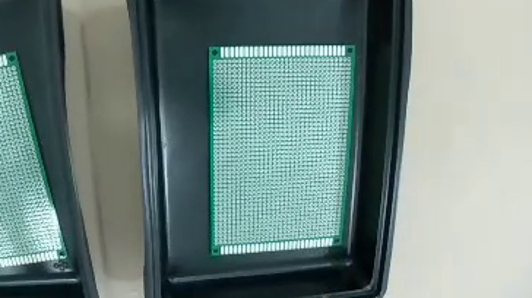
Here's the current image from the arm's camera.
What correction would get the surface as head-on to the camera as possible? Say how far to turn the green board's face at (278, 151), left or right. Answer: Turn it left by 16 degrees.
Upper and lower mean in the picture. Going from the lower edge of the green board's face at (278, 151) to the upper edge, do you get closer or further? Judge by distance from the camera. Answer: Closer.
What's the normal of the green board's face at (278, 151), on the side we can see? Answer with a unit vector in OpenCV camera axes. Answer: (0.25, 0.31, -0.92)
